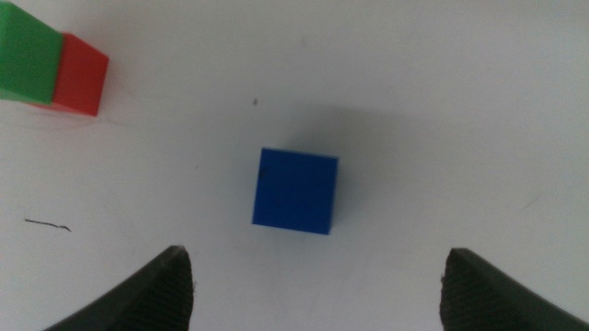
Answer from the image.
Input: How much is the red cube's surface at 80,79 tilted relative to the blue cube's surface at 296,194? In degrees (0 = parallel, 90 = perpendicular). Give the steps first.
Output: Normal (right, down, forward): (0.97, 0.21, -0.11)
Other normal: (-0.11, -0.07, -0.99)
Result: 89°
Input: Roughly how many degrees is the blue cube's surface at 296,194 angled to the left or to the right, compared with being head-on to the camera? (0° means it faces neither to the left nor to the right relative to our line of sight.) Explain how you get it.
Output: Normal (right, down, forward): (-0.11, -0.07, -0.99)
Result: 6° to the left
